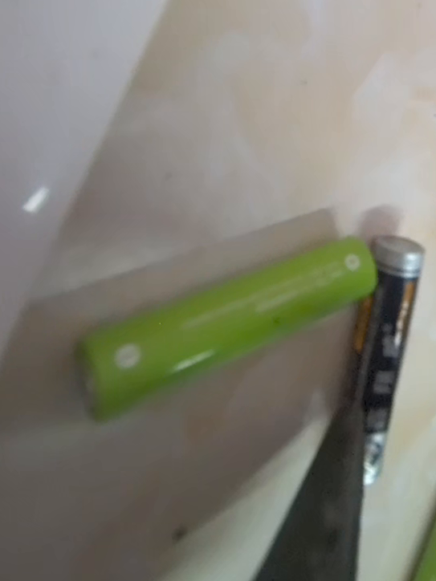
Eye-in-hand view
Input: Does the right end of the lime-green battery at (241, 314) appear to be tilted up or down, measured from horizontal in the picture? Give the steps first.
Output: Ends: right (371, 256); left (84, 383)
Result: Up.
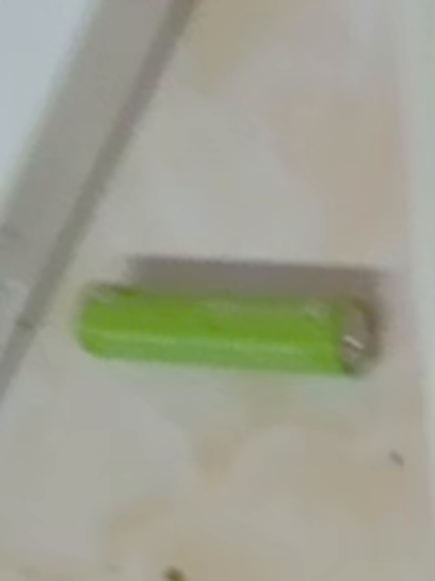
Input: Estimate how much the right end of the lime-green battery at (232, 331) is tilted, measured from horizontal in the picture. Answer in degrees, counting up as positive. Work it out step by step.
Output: Ends: right (376, 340); left (77, 322)
Result: -3
